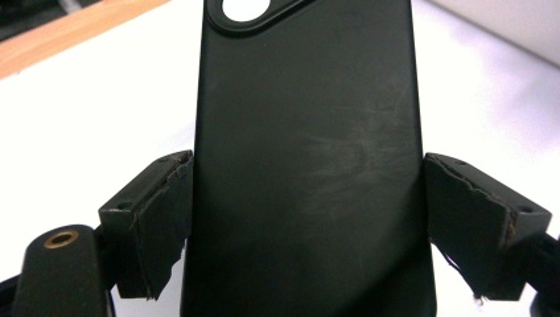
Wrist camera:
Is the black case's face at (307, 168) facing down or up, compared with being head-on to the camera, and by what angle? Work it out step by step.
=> Normal (right, down, forward): x=-0.02, y=-0.18, z=-0.98
Result: up by 8 degrees
